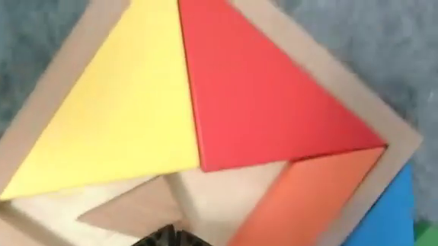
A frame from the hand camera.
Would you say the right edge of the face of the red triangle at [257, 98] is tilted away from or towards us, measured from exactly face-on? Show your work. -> Normal (right, down, forward): (0.17, -0.02, -0.98)
Result: away
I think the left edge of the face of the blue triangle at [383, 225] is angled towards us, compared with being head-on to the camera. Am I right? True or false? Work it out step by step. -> Normal (right, down, forward): (0.13, -0.04, -0.99)
Result: true
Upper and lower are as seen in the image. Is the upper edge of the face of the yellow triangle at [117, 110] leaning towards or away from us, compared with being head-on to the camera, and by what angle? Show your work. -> Normal (right, down, forward): (0.14, -0.01, -0.99)
Result: 2 degrees away
